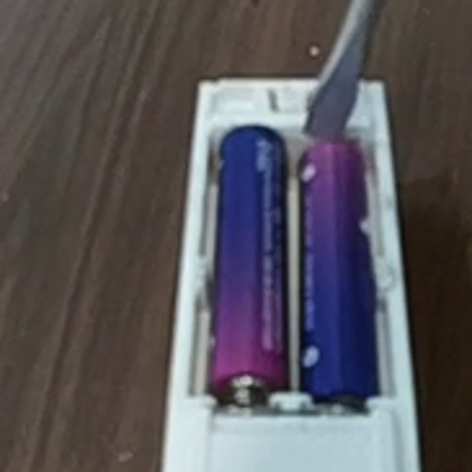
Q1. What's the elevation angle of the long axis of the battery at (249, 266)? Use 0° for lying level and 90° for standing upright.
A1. 5 degrees

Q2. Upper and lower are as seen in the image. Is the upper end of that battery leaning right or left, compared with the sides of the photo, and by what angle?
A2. right by 1 degree

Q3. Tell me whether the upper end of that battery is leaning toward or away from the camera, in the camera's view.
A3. away from the camera

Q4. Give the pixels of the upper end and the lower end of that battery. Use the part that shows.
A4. (253, 127) and (246, 406)

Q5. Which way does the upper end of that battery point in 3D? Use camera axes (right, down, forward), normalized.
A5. x=0.03, y=-0.78, z=0.63

